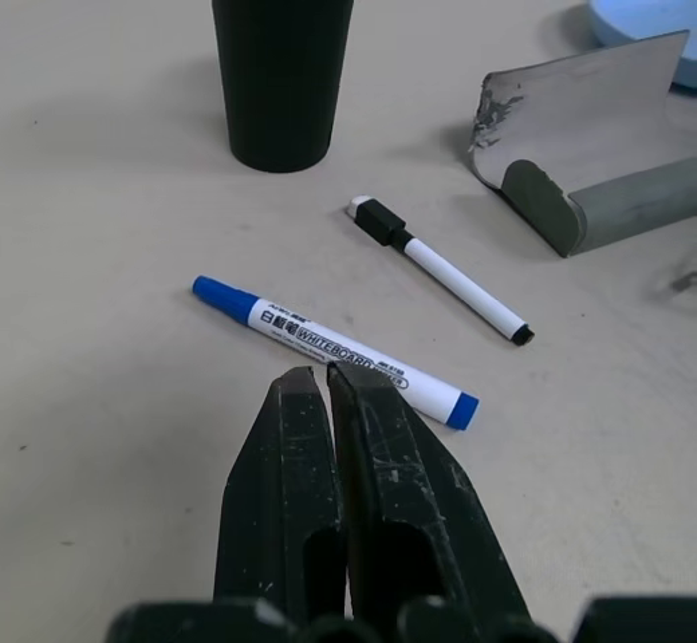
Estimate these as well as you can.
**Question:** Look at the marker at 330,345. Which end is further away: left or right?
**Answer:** Left.

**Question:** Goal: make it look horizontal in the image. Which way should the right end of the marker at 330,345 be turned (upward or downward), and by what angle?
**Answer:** Turn it up by 24°.

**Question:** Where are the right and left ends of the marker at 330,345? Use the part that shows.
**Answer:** 475,410 and 193,285

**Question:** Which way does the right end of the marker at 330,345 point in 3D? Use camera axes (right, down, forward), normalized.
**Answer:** [0.90, 0.39, -0.20]

